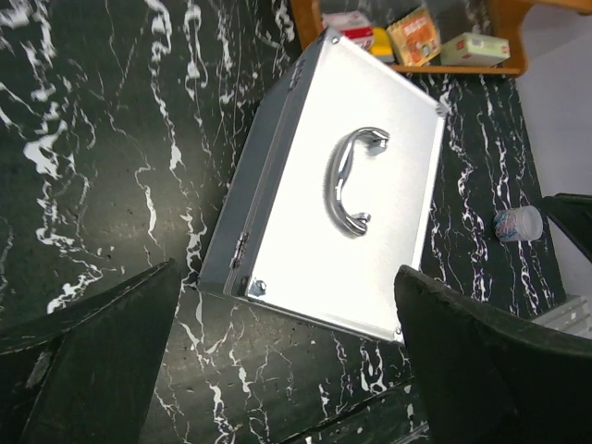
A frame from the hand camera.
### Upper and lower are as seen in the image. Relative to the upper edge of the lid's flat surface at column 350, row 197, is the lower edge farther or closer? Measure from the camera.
closer

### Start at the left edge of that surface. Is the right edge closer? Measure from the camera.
no

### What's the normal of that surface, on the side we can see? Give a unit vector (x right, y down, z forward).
(0.48, -0.12, -0.87)

